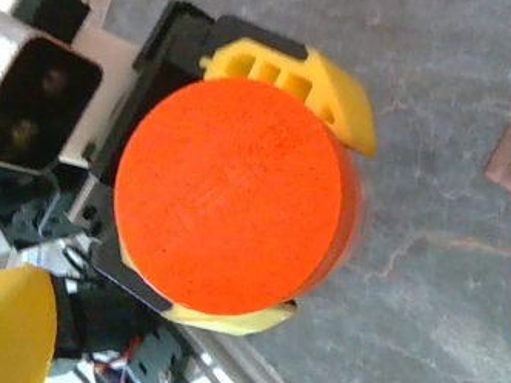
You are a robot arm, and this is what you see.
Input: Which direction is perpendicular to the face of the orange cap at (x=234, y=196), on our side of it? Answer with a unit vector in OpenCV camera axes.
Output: [-0.19, -0.05, -0.98]
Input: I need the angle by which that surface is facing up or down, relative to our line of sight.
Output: Up by 2 degrees.
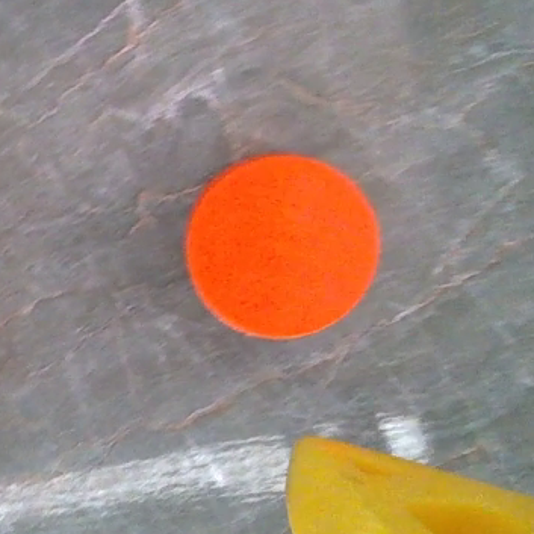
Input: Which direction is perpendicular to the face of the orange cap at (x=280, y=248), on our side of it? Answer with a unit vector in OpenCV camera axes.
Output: [0.12, 0.19, -0.97]
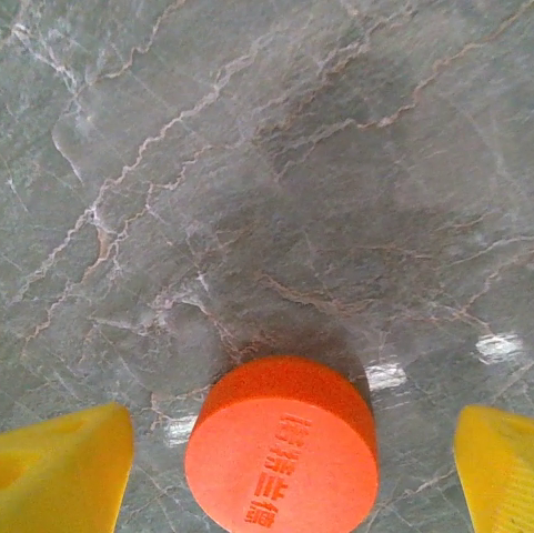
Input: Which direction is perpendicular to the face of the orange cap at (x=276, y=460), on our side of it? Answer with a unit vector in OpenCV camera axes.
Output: [-0.17, 0.31, -0.94]
